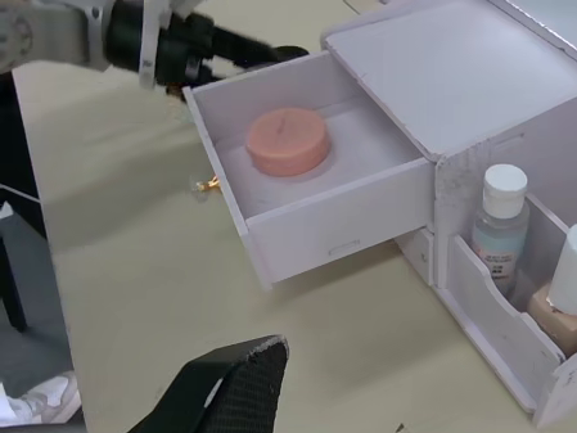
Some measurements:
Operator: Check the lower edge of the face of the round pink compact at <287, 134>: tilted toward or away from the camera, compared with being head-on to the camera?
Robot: toward the camera
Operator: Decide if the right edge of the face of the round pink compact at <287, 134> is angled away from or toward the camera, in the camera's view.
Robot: toward the camera
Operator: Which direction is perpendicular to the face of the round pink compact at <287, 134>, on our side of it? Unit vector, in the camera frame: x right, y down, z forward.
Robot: (-0.19, -0.69, -0.70)
